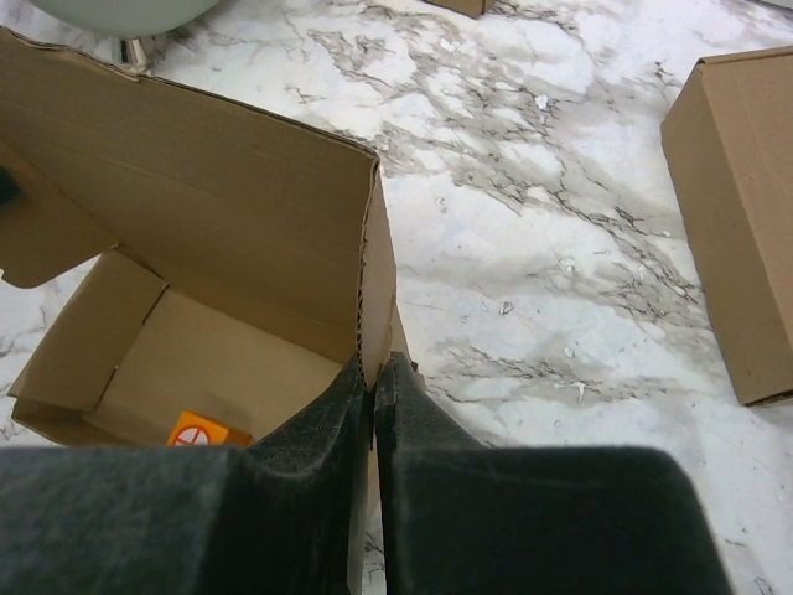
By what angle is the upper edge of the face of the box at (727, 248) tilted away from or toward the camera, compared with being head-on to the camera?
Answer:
3° toward
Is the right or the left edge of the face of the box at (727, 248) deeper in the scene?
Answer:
left
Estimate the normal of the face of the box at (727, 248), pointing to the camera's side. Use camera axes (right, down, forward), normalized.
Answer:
[-1.00, 0.05, 0.07]
